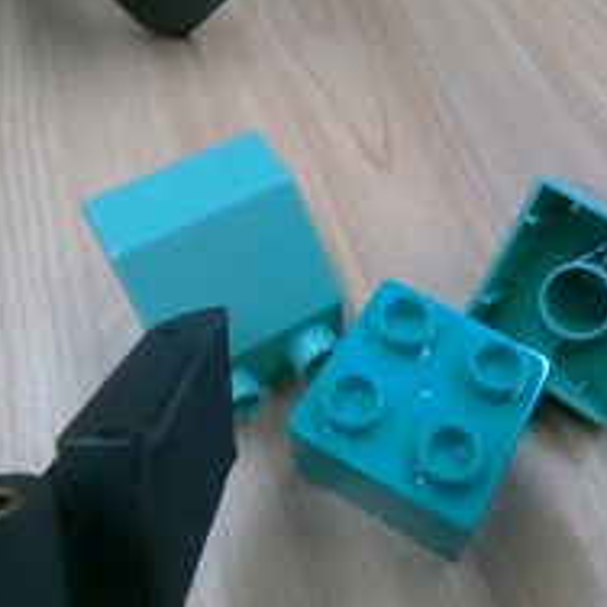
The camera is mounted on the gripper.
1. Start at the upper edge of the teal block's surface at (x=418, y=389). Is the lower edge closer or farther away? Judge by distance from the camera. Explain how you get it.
Normal (right, down, forward): x=-0.06, y=-0.49, z=-0.87
Result: Closer.
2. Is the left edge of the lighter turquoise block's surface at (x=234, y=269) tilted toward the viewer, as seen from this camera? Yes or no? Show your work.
Normal (right, down, forward): x=0.30, y=0.15, z=-0.94
Result: Yes.
